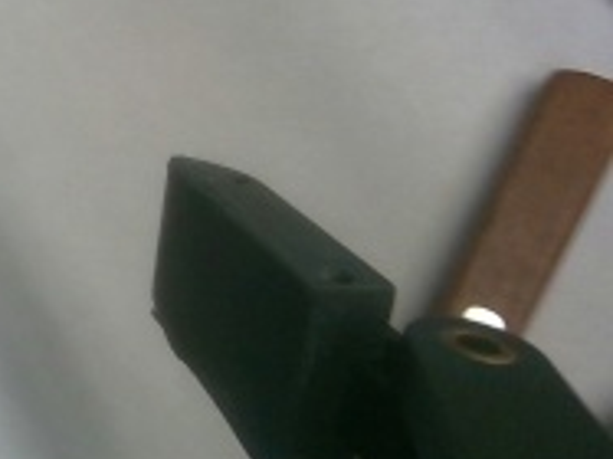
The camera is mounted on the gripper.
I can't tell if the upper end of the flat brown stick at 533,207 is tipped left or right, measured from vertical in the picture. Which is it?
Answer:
right
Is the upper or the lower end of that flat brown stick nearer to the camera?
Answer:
the lower end
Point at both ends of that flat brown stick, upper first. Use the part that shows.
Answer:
593,75 and 478,331
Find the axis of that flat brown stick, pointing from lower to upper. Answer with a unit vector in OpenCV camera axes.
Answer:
x=0.40, y=-0.86, z=0.33
